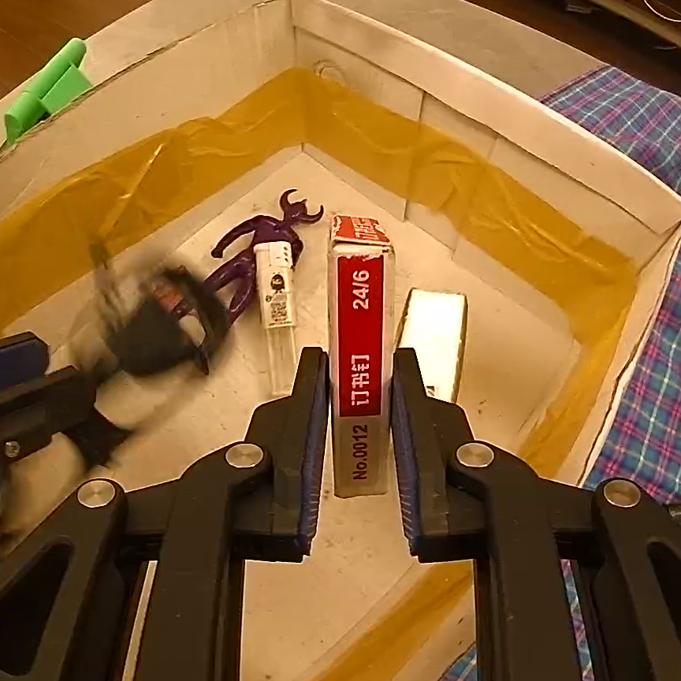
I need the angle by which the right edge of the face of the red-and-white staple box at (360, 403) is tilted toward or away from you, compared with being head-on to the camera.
away by 7 degrees
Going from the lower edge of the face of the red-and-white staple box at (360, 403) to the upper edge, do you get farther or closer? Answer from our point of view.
closer
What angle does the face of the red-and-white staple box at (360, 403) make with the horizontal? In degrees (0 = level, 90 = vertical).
48 degrees
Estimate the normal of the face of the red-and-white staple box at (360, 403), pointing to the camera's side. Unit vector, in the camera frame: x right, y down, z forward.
x=0.06, y=0.42, z=-0.91
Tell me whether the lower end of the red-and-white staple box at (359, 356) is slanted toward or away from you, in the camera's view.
away
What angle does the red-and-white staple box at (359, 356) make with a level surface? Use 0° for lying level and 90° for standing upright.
47 degrees
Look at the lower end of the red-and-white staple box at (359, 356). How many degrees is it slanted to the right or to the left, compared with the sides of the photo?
0 degrees
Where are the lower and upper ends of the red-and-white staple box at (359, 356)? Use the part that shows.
(360, 498) and (358, 213)
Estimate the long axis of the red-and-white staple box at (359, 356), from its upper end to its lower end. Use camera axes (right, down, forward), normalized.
x=0.02, y=0.91, z=0.40
